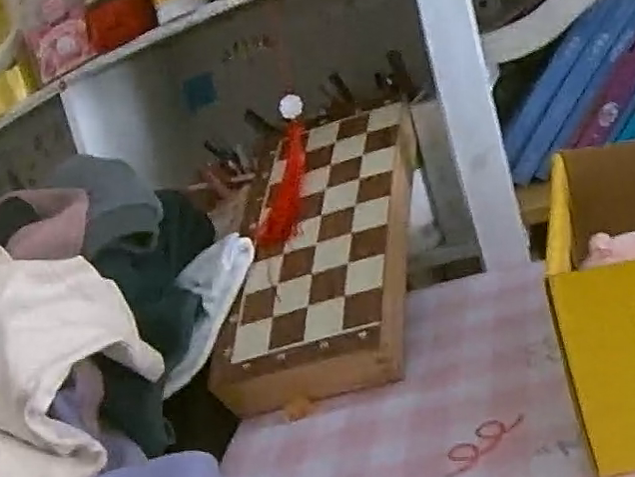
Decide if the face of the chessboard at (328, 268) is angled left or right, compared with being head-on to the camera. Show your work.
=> Normal (right, down, forward): x=-0.43, y=-0.66, z=-0.62
Result: left
